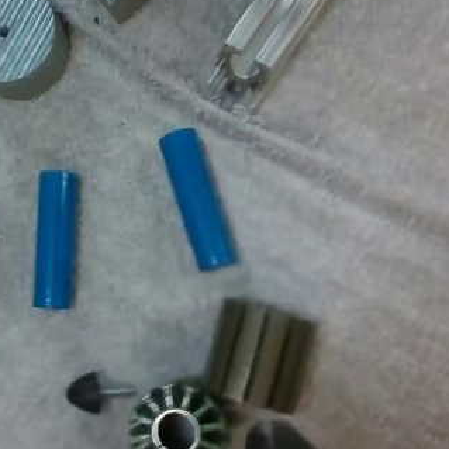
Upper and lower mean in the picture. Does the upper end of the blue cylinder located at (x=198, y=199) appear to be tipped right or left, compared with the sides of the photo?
Left.
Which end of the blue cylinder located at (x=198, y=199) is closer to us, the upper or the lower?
Lower.
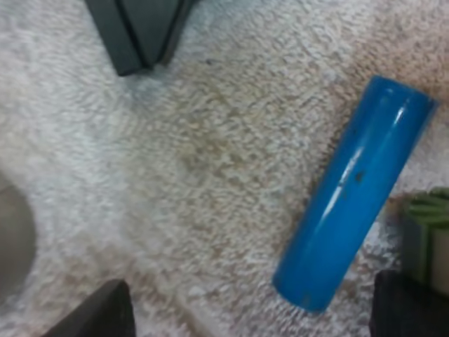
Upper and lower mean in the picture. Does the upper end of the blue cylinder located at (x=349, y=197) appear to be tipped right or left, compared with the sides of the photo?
Right.
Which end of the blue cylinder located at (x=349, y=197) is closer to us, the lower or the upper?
Upper.
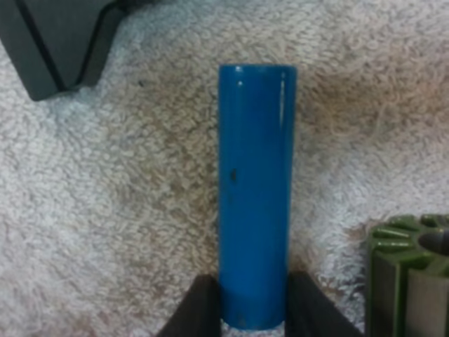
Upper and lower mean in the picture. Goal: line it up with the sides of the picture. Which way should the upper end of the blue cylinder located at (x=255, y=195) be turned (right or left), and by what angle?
Turn it 2° left.
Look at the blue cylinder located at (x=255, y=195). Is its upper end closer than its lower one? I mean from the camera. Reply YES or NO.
YES
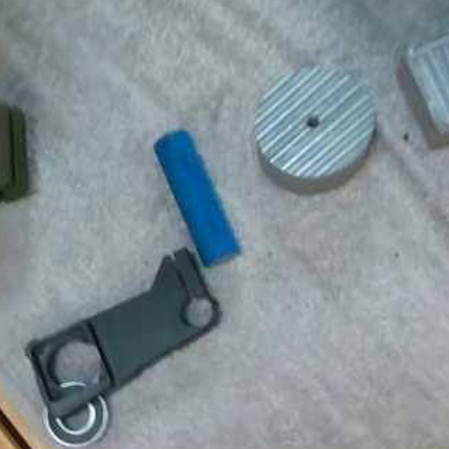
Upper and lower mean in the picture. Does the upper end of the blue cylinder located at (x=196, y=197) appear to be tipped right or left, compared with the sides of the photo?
Left.
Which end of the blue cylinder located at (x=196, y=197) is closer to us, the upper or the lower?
Lower.
